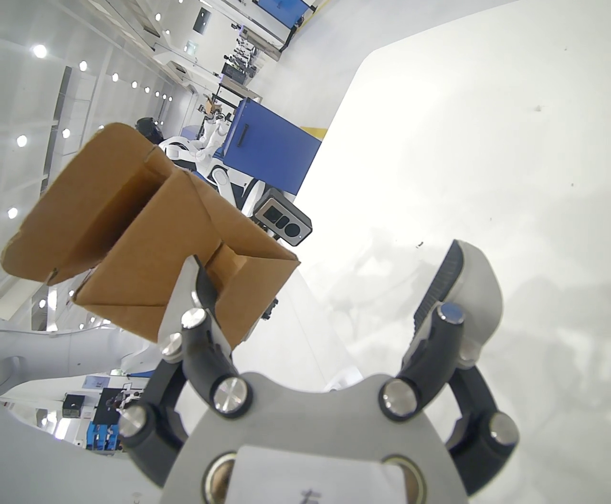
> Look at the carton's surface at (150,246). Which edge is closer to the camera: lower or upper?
upper
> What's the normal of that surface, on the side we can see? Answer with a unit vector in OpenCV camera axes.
x=0.49, y=0.27, z=-0.83
